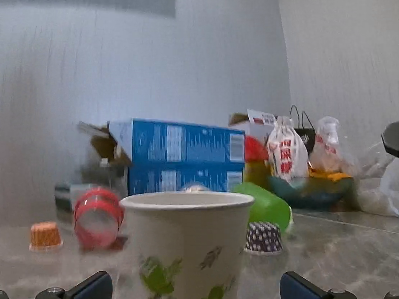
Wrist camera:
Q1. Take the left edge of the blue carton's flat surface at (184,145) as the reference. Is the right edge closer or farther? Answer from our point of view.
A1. farther

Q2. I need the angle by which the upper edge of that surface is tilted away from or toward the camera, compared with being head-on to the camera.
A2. 4 degrees away

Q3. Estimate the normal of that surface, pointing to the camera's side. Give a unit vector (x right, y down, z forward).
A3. x=0.53, y=-0.05, z=-0.85

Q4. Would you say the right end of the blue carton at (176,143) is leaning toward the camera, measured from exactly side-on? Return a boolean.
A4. false

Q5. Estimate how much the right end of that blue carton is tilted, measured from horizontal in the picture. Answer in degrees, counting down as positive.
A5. 4

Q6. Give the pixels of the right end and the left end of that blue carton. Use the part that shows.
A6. (245,149) and (107,140)

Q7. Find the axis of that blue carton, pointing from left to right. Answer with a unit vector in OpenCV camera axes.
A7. x=0.85, y=0.06, z=0.52

